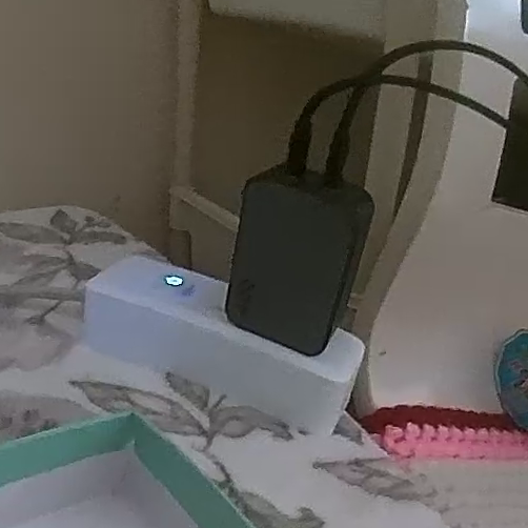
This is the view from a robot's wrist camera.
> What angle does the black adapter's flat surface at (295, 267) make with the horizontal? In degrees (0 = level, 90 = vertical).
88 degrees.
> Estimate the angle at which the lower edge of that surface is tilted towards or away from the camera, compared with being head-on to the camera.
Away from the camera by 19 degrees.
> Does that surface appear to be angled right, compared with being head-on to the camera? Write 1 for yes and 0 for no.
0
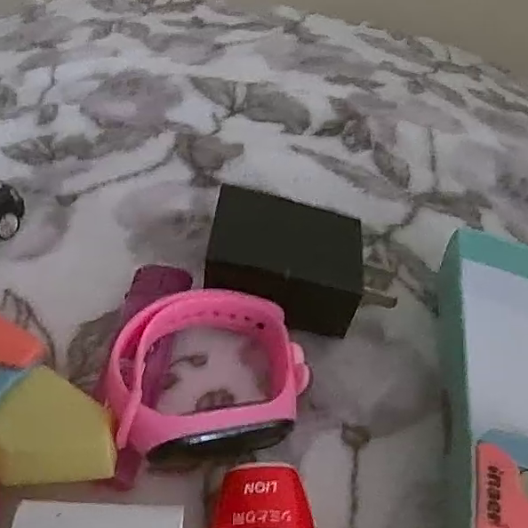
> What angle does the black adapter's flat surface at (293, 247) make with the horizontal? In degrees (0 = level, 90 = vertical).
7 degrees.
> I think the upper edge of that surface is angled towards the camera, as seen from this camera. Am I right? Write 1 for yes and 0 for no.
0
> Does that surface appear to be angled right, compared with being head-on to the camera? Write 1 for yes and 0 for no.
1
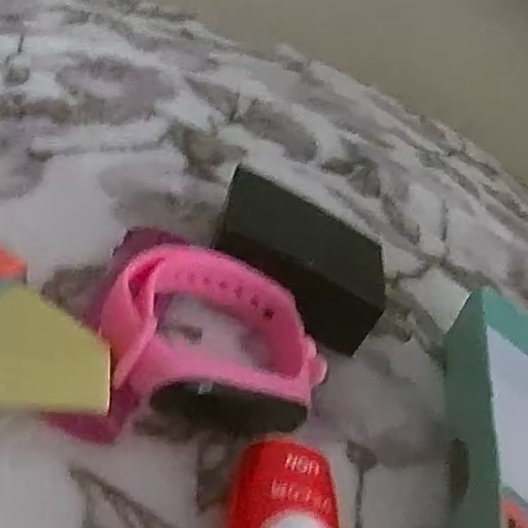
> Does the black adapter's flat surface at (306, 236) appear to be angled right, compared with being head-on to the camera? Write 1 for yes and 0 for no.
1
